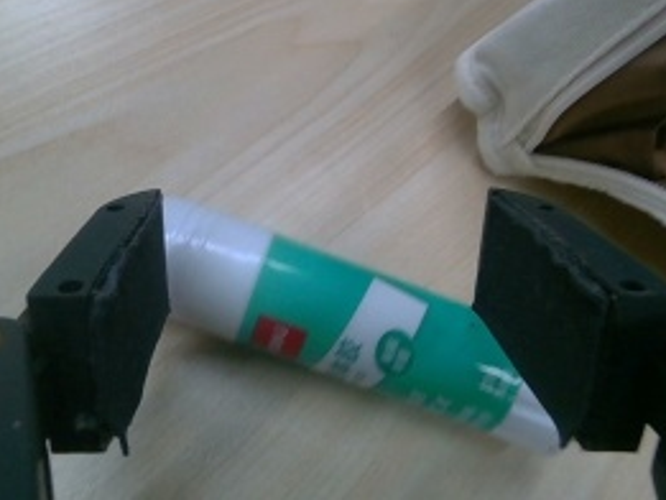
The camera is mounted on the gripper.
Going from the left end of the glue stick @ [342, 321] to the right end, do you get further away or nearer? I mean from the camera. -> Further away.
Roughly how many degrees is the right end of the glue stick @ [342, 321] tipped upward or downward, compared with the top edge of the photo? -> Down by 22 degrees.
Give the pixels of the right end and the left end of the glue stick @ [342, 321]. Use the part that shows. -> [568, 414] and [147, 240]
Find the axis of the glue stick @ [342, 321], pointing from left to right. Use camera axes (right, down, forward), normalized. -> [0.92, 0.38, 0.13]
